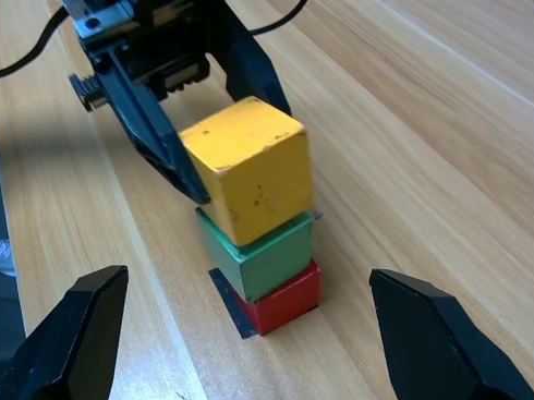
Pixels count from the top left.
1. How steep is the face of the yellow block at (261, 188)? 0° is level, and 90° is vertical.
80°
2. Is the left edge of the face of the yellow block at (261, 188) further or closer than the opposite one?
closer
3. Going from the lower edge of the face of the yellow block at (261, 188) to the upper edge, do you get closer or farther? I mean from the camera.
closer
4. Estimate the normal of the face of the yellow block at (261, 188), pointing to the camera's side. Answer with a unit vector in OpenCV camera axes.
x=0.53, y=0.48, z=-0.70
